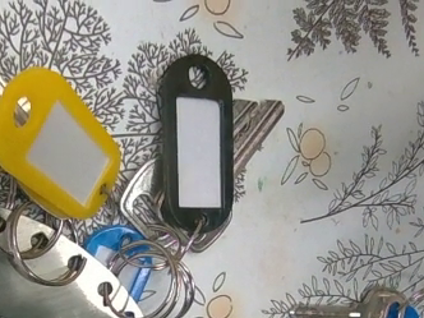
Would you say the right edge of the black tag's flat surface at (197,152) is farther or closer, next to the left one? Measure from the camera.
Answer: Farther.
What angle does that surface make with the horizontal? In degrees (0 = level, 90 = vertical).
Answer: 7°.
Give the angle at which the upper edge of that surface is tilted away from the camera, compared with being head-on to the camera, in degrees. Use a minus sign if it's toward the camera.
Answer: 7
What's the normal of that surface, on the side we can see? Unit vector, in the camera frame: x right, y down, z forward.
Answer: x=0.52, y=-0.10, z=-0.85
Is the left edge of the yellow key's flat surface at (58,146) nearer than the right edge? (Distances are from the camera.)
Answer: Yes.
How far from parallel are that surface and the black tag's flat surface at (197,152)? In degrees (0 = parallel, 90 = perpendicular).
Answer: 44°.
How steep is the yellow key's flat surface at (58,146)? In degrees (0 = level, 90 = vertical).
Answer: 41°.
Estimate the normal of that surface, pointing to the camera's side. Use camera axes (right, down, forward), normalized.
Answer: x=0.85, y=0.37, z=-0.38
